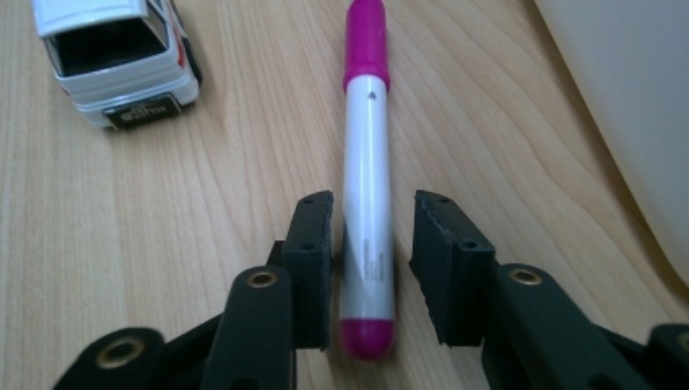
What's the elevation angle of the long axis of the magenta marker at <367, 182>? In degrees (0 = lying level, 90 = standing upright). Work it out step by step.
Ends: upper <366, 0>; lower <368, 358>
Axis, lower to upper (right, down, forward): [0.02, -0.92, 0.39]
Up: [0.04, -0.41, -0.91]
Result: 2°.
